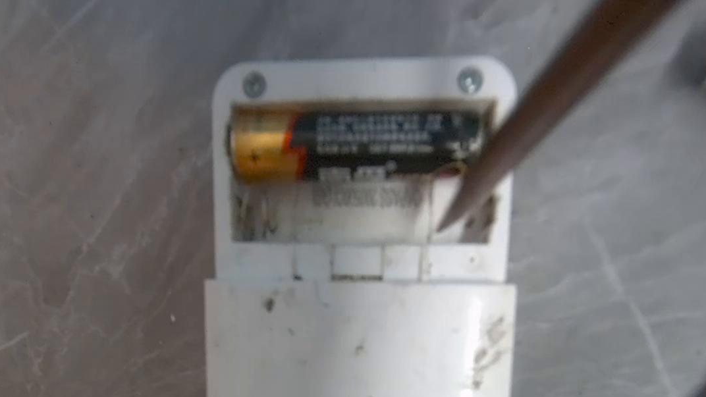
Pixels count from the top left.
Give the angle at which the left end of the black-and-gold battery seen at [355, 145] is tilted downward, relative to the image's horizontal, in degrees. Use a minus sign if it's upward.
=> 1
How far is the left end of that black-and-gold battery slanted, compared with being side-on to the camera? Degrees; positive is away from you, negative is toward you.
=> 6
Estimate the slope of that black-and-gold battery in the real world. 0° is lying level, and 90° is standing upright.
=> 17 deg.
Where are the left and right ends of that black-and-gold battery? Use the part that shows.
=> [228, 148] and [484, 143]
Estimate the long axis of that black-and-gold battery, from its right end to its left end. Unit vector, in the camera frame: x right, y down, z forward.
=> [-0.99, 0.01, 0.10]
